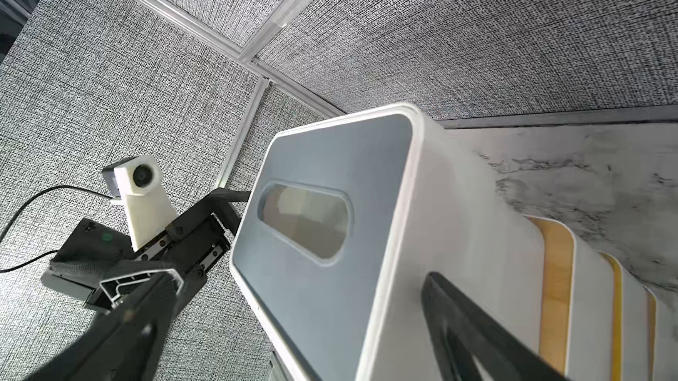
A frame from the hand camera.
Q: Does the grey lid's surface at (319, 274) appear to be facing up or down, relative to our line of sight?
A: Up
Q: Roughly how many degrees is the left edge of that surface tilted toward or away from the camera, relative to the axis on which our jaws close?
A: 55 degrees away from the camera
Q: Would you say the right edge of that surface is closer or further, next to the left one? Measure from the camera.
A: Closer
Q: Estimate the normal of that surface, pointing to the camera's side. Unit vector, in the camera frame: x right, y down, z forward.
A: x=-0.75, y=-0.32, z=-0.59
